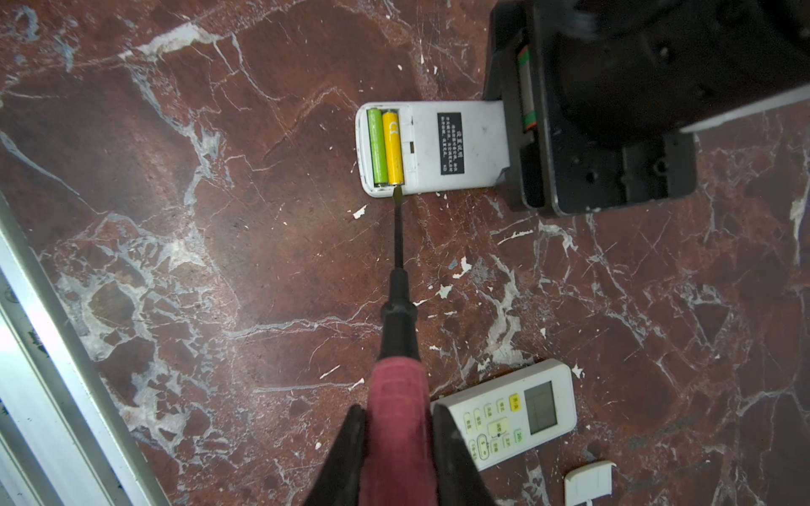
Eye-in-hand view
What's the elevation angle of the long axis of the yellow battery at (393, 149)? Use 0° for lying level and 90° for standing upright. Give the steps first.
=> Ends: upper (389, 111); lower (397, 185)
Axis, lower to upper (right, down, forward): [-0.12, -0.98, -0.13]
Up: [0.25, 0.07, -0.97]
Result: 2 degrees
